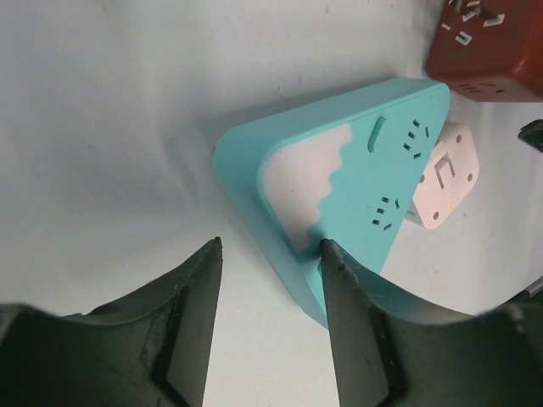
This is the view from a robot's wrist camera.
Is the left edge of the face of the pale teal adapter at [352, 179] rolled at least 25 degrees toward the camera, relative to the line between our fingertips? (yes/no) yes
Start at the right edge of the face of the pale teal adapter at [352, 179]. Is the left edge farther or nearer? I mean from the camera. nearer
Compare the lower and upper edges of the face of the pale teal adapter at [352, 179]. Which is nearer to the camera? upper
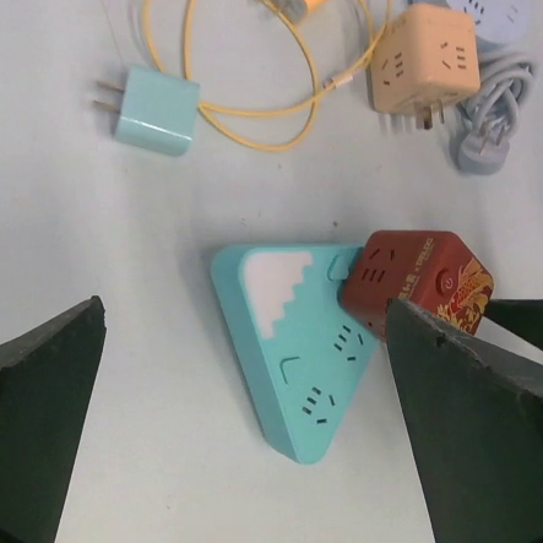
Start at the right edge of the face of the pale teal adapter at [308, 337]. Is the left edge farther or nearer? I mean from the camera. nearer
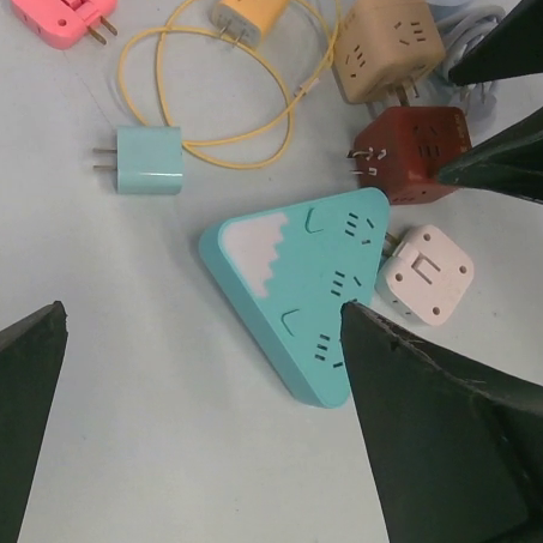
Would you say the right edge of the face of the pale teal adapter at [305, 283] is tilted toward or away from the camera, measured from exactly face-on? away
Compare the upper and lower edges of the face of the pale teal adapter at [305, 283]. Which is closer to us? lower
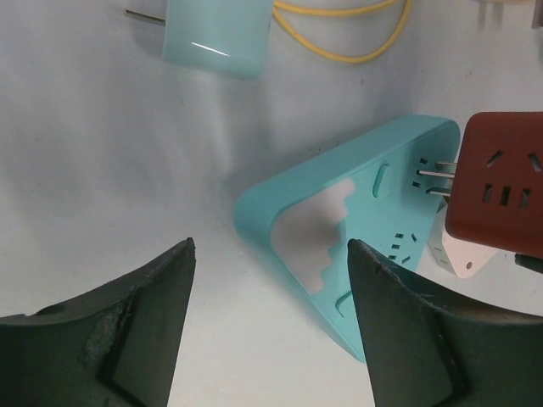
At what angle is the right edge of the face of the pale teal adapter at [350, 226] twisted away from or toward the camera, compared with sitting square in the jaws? 31 degrees away
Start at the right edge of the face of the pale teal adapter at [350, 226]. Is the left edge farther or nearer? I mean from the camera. nearer
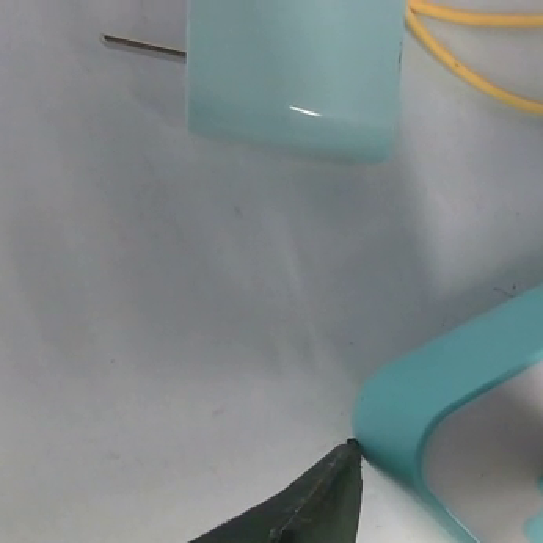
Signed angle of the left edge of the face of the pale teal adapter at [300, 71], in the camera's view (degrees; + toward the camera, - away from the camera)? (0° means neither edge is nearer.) 8
